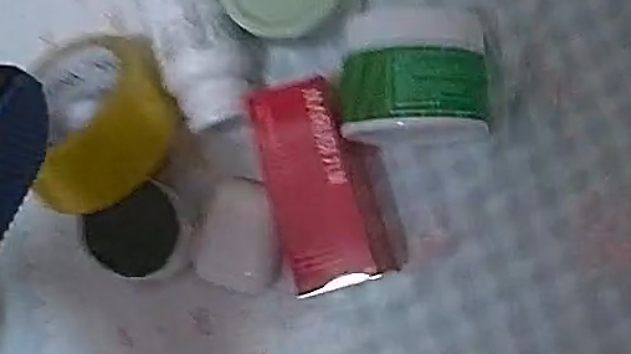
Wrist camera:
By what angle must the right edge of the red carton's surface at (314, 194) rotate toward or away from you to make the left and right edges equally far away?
Turn it away from me by 13°
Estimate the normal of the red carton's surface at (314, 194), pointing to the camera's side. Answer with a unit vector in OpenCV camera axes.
[-0.22, -0.09, -0.97]
